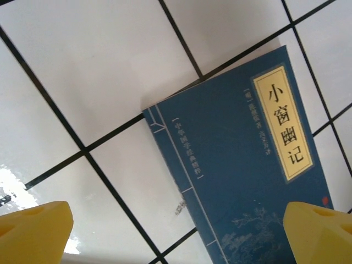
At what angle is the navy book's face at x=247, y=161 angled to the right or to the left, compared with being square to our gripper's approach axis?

right by 18°

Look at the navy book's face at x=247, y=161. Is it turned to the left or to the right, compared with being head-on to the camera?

right

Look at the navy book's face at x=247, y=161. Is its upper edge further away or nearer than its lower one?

nearer

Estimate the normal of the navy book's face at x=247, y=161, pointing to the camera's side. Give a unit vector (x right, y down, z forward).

(0.29, 0.07, -0.96)

